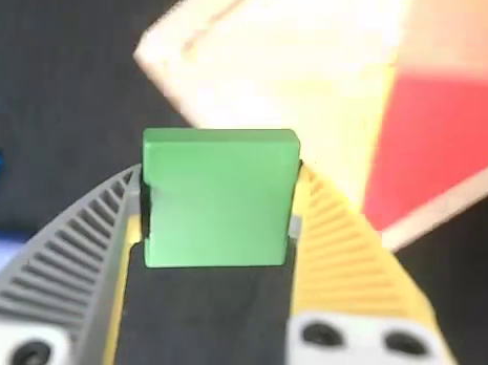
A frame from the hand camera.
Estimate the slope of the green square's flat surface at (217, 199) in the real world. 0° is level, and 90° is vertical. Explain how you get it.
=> Normal (right, down, forward): x=0.17, y=0.49, z=-0.86
Up: x=0.04, y=0.52, z=-0.85
Result: 7°
